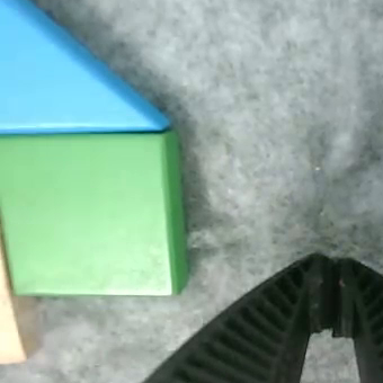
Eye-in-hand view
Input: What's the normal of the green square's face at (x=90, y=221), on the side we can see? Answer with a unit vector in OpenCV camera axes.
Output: [-0.33, 0.26, -0.91]
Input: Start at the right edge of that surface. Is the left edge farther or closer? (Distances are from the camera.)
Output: Farther
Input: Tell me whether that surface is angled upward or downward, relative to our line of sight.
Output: Down
